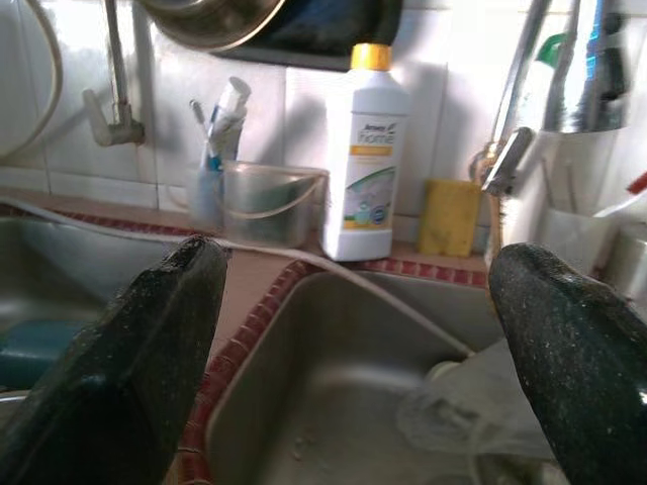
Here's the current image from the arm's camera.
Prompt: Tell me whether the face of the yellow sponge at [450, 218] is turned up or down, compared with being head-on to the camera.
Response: down

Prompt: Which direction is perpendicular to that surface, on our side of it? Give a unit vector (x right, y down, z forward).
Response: x=-0.18, y=0.29, z=-0.94

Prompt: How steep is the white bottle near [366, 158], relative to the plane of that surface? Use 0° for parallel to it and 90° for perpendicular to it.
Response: 1 degree

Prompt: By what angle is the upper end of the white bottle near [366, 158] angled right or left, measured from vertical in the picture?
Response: 6 degrees right

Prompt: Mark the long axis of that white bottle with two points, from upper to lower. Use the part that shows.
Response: [378, 44] and [356, 262]

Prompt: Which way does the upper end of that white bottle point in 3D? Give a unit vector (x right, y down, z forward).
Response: x=0.07, y=-0.94, z=-0.32

